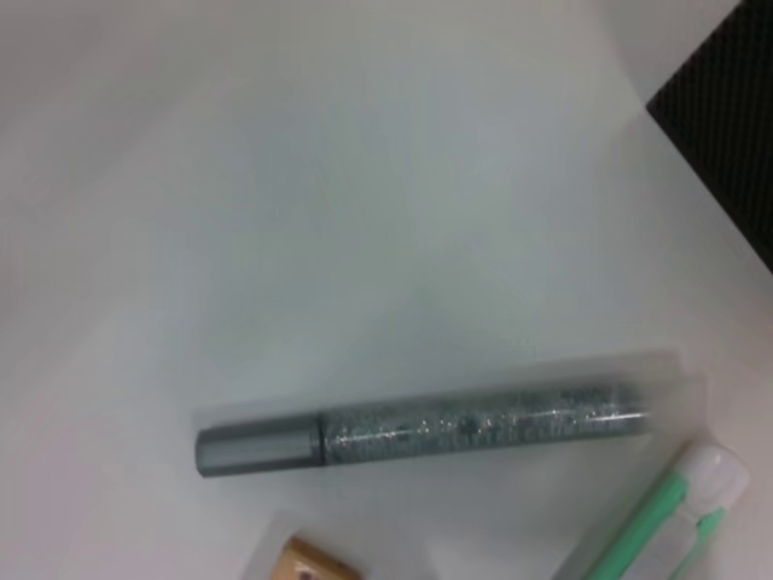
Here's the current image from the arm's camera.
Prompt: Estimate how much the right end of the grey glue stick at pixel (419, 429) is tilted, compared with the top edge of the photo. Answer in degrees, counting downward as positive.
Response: -7

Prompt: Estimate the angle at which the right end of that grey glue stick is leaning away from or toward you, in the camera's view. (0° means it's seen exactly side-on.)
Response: Toward by 1 degree.

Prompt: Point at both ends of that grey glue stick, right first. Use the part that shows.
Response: (646, 404) and (195, 455)

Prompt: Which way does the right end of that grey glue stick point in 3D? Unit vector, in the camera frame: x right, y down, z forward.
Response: x=0.99, y=-0.12, z=-0.04

